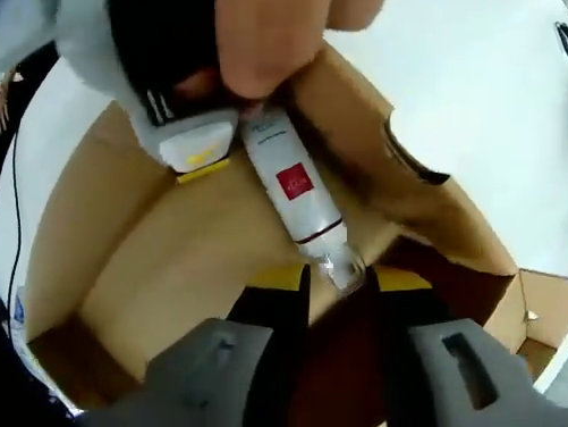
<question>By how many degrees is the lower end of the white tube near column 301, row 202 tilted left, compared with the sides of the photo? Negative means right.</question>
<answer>-29</answer>
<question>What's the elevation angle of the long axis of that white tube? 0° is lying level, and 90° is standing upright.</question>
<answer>4°</answer>
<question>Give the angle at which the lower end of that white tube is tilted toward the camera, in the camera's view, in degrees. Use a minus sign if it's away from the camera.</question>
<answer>-8</answer>
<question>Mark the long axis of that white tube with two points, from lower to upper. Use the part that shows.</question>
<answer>column 352, row 286 and column 255, row 115</answer>
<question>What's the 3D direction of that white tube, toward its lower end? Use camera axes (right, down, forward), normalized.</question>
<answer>[0.49, 0.86, 0.12]</answer>
